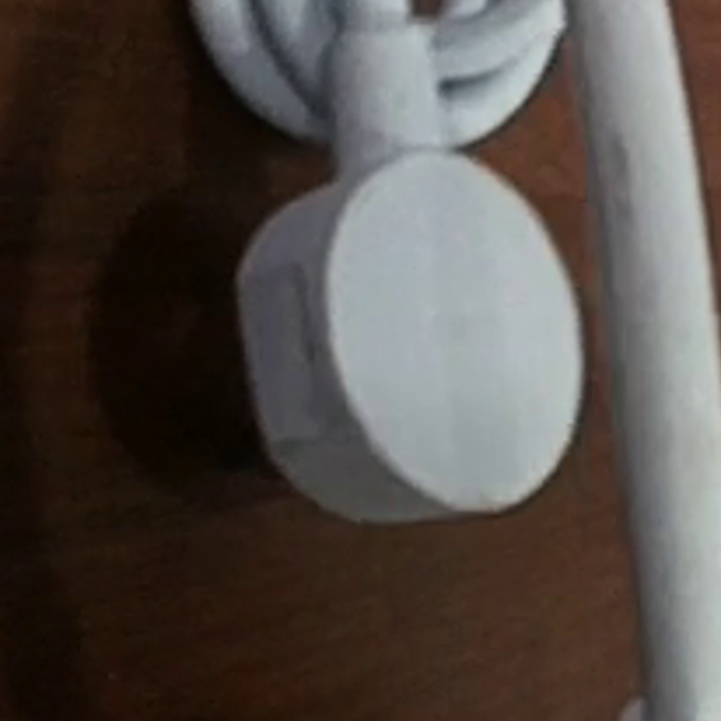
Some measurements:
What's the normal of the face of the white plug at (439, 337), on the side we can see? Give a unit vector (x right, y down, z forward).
x=0.64, y=-0.06, z=-0.77

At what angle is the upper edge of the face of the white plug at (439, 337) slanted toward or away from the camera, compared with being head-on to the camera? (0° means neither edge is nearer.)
away by 5 deg

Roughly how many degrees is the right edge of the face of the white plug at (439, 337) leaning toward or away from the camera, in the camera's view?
away by 44 deg

